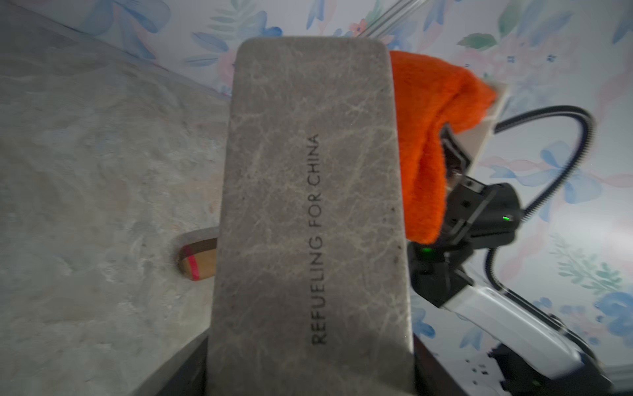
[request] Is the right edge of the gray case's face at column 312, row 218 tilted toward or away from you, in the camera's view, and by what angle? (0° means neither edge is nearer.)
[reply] 0 deg
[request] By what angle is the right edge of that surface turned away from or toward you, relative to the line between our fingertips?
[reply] 0 deg
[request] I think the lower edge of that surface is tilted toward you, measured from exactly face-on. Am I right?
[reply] yes
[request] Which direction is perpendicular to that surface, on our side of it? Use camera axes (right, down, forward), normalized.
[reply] (0.02, -0.28, -0.96)
